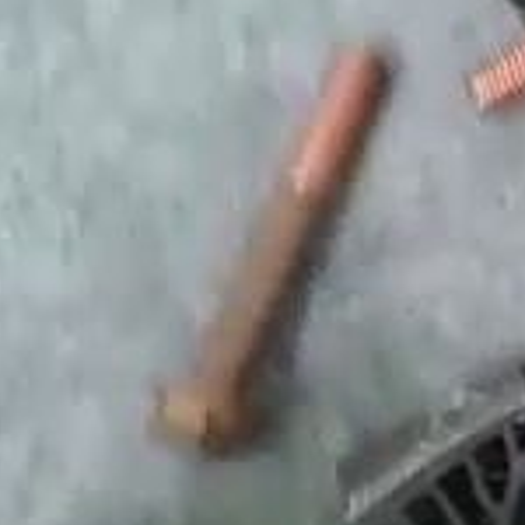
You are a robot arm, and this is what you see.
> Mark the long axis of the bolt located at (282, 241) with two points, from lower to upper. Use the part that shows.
(186, 445) and (373, 46)
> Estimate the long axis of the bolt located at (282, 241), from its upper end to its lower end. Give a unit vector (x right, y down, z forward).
[-0.39, 0.91, -0.15]
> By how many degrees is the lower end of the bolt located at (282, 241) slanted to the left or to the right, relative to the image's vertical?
25° to the left
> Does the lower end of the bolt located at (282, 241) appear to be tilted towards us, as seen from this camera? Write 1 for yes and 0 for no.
1
